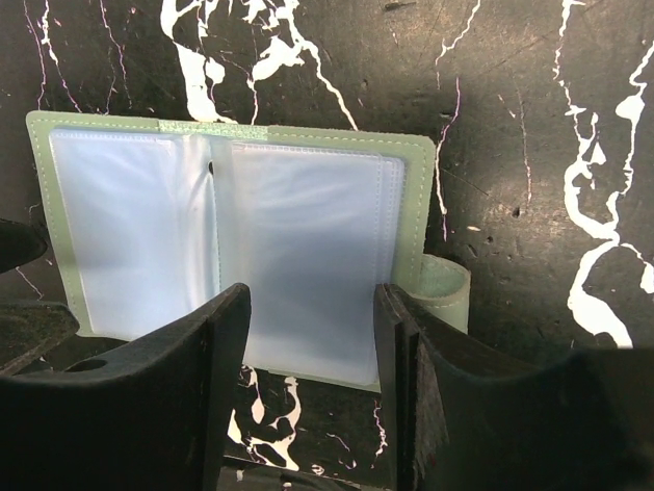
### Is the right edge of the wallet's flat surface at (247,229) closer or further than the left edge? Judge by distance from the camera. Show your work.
Normal (right, down, forward): x=-0.24, y=0.34, z=-0.91
Result: Closer.

